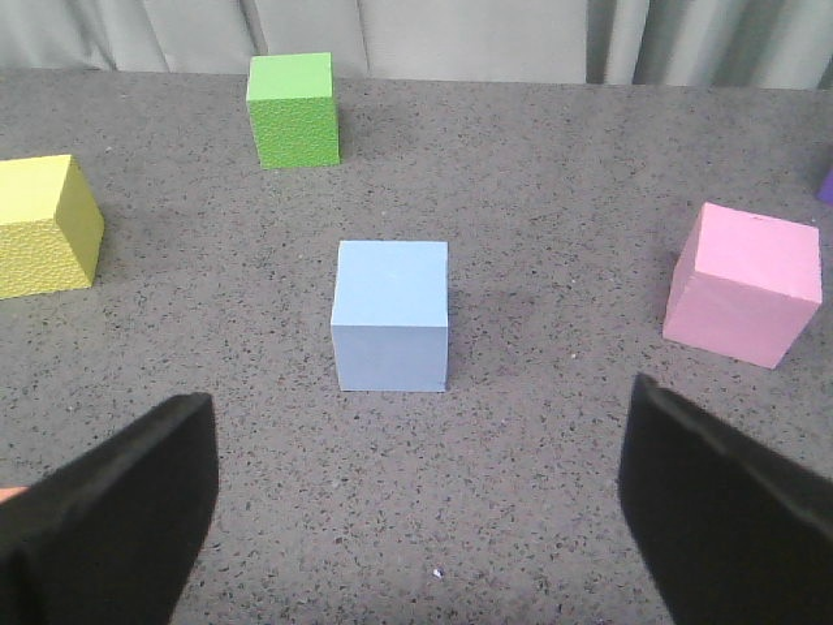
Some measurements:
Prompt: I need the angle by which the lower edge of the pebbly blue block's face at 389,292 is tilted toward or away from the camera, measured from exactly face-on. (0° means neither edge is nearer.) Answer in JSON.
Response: {"direction": "toward", "degrees": 41}

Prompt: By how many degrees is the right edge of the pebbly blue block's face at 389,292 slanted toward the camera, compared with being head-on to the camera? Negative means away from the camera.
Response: 3

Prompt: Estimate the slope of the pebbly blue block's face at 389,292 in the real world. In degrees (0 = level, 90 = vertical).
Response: 0°

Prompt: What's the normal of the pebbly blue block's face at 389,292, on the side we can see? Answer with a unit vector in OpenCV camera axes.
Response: (-0.01, -0.63, -0.77)

